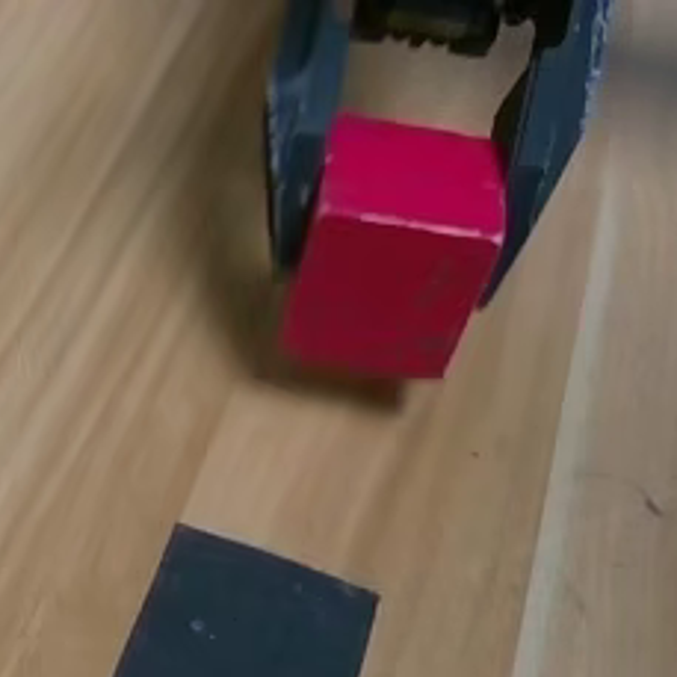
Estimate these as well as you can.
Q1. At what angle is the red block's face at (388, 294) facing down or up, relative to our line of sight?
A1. 33 degrees down

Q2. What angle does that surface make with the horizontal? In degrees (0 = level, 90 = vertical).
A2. 88 degrees

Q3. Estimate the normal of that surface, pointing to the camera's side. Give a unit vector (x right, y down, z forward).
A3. [-0.11, 0.57, -0.81]

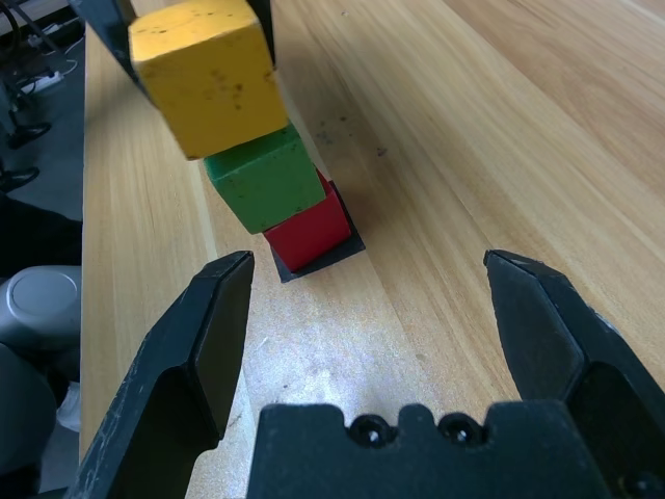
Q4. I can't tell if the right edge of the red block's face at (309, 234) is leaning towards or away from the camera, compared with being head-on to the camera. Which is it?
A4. away

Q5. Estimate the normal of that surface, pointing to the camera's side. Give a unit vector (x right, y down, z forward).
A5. [0.42, 0.67, -0.62]

